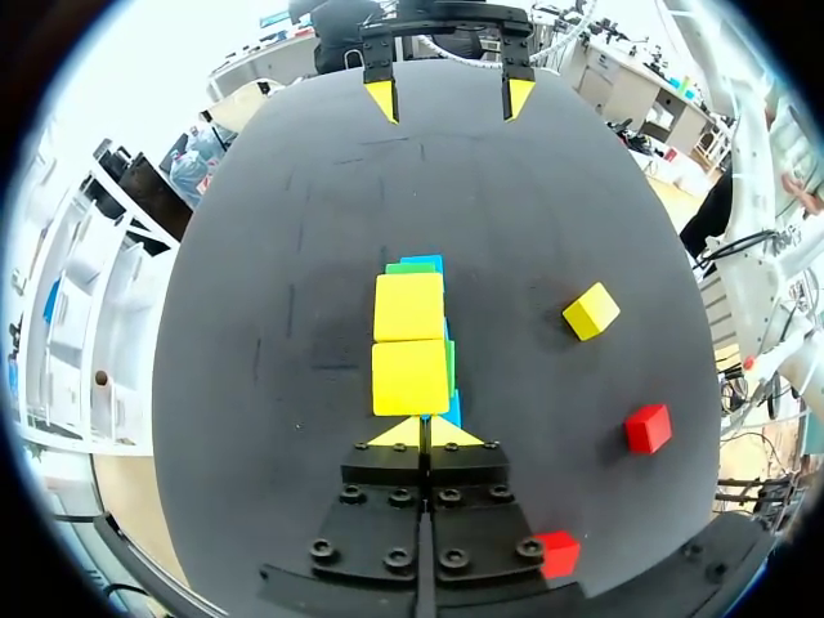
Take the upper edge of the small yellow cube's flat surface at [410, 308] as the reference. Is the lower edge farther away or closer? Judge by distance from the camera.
Closer
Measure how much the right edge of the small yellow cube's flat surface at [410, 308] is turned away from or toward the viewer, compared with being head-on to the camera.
Toward by 6°
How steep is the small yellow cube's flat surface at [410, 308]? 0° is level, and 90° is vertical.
0°
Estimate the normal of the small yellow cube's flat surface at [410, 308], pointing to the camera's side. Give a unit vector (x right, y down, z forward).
x=-0.08, y=-0.35, z=-0.93
